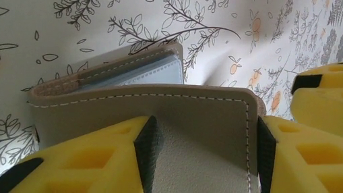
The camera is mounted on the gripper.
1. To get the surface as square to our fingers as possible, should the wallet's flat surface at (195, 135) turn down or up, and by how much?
Turn it down by 13 degrees
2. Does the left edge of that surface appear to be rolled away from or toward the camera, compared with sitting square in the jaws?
Away from the camera
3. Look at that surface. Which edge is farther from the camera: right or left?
The left edge
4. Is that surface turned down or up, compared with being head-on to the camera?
Down
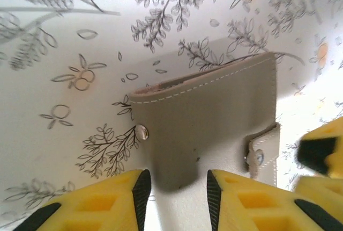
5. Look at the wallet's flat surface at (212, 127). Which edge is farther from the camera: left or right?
The right edge
